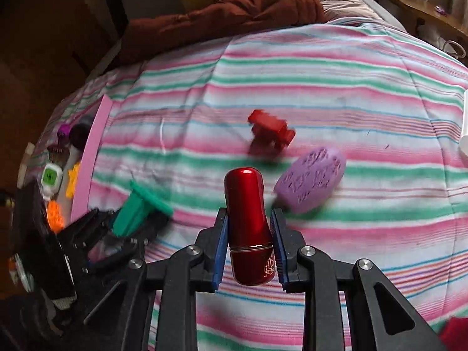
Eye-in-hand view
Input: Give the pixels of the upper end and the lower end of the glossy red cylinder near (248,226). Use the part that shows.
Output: (241,167) and (256,285)
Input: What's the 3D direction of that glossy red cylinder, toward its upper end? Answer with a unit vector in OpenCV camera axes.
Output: (-0.09, -0.90, 0.43)
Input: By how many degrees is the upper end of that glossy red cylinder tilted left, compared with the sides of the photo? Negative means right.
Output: 8
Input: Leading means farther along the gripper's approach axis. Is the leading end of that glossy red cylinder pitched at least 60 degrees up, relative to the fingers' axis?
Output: no
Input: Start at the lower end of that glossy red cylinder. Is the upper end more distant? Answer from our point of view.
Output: yes
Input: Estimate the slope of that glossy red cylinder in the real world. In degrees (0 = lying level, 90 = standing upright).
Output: 0 degrees
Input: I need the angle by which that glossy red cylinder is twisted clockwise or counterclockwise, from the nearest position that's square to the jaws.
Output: 10 degrees counterclockwise
